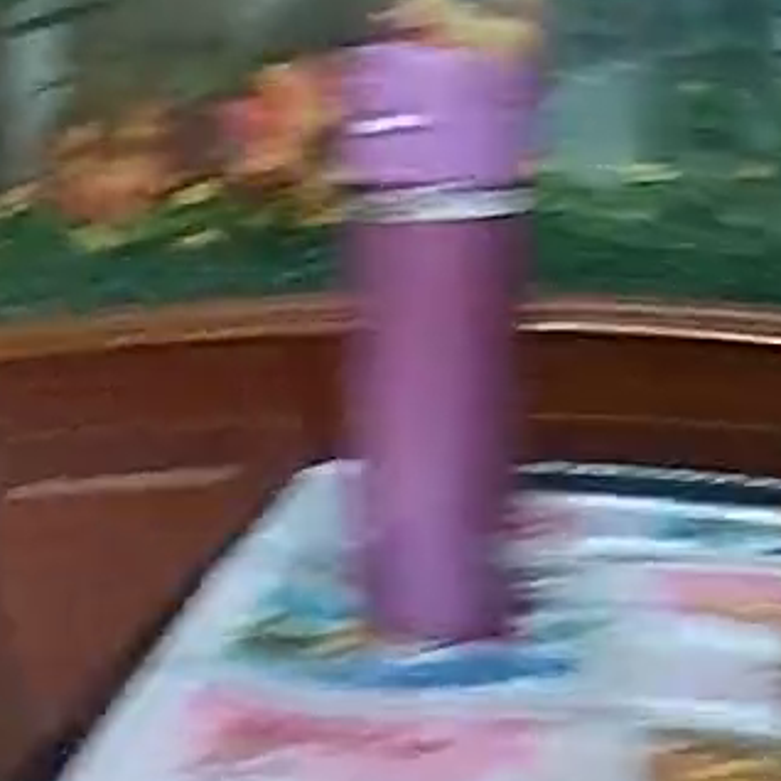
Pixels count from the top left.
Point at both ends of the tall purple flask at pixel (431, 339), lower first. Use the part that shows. (422, 642) and (449, 41)
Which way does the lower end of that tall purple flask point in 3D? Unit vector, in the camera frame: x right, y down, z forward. [0.00, 0.97, 0.25]
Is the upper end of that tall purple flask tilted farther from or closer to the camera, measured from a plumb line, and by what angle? Closer by 3 degrees.
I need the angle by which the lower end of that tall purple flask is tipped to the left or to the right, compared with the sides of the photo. Left by 3 degrees.
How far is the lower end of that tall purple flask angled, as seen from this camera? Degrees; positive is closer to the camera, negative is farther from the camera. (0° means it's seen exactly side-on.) -13
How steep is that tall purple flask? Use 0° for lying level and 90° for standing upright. 87 degrees.
